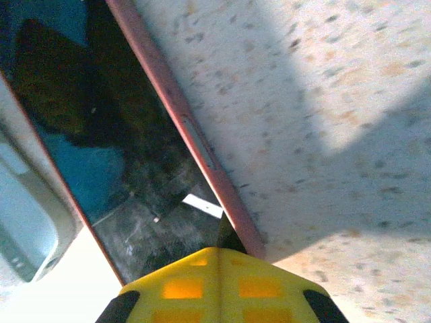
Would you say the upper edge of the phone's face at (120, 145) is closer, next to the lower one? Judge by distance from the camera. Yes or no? Yes
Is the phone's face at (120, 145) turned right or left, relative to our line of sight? Left
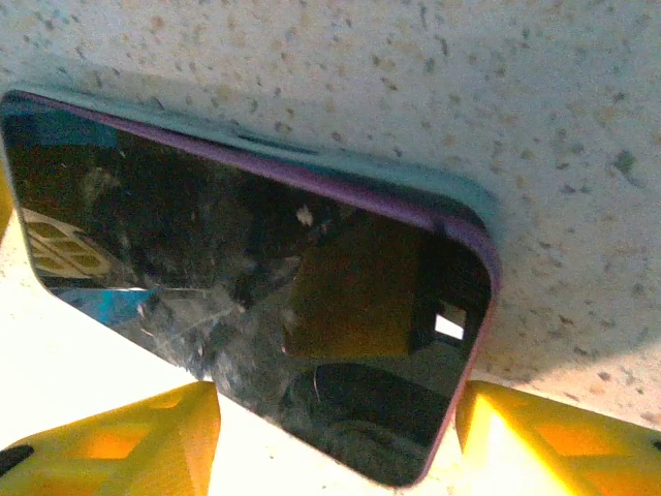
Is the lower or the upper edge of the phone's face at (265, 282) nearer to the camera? The upper edge
